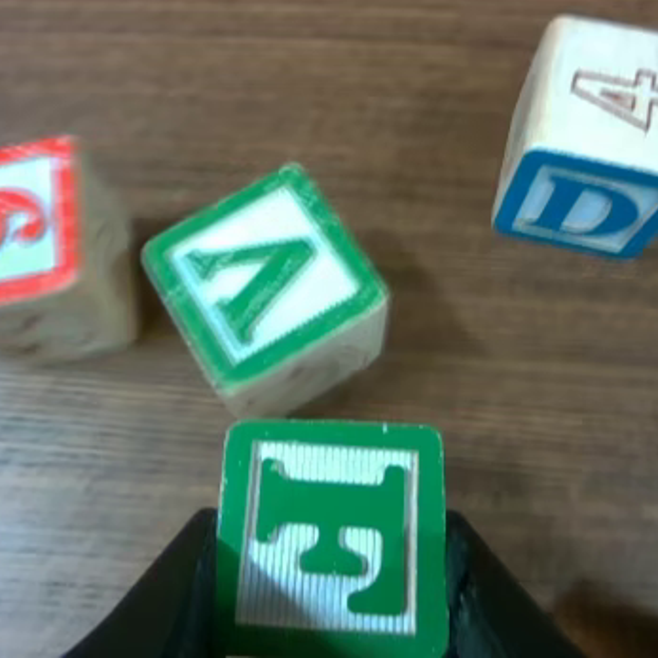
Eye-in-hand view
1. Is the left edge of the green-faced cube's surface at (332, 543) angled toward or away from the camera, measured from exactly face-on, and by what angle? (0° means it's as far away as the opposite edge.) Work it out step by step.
Normal (right, down, forward): [-0.05, -0.36, -0.93]
Result: Away by 3°
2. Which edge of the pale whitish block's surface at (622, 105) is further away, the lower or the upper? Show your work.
Normal (right, down, forward): [-0.07, -0.31, -0.95]
Result: Upper
